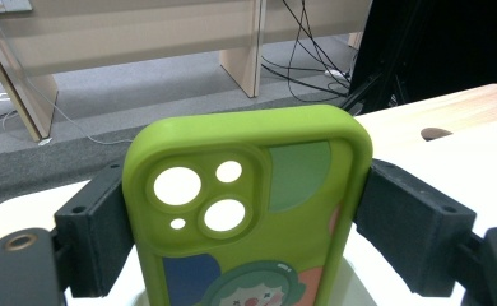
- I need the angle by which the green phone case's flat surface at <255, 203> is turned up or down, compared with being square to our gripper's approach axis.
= Down by 7 degrees
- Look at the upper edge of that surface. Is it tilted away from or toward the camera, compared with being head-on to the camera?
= Toward the camera
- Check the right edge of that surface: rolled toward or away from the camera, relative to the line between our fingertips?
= Away from the camera
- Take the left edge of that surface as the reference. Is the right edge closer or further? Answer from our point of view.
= Further
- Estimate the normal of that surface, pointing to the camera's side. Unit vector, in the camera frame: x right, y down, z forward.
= (0.25, 0.42, -0.87)
